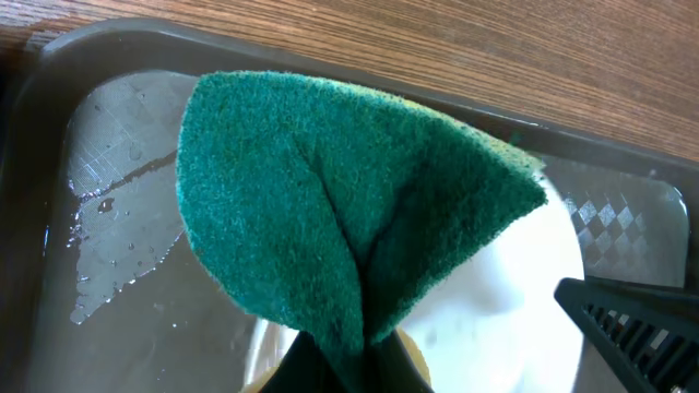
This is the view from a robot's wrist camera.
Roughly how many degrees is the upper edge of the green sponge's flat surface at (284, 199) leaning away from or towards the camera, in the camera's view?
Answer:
4 degrees towards.
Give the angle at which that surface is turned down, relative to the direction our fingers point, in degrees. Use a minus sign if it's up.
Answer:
-23
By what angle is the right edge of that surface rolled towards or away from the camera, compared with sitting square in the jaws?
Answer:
4 degrees towards.
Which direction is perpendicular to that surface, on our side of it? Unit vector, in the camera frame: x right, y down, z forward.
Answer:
(-0.07, 0.06, -1.00)
